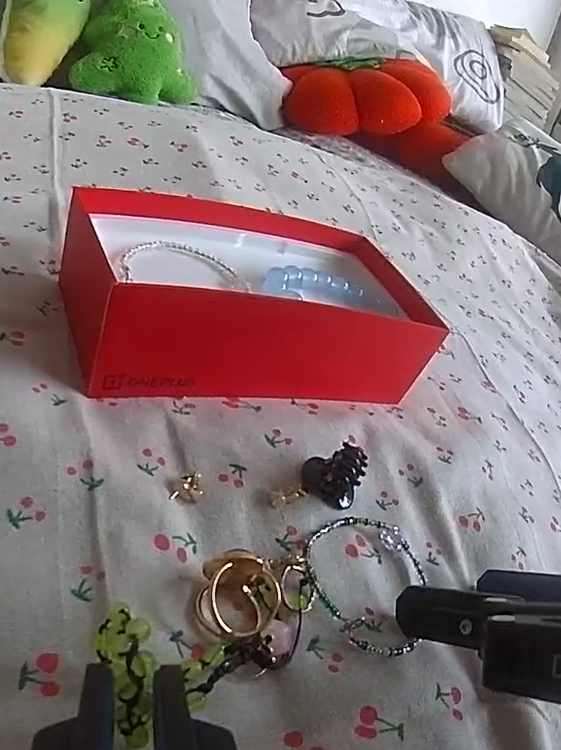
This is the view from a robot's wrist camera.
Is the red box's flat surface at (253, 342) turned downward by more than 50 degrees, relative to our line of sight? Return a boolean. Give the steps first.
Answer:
Normal (right, down, forward): x=0.39, y=0.66, z=-0.64
Result: false
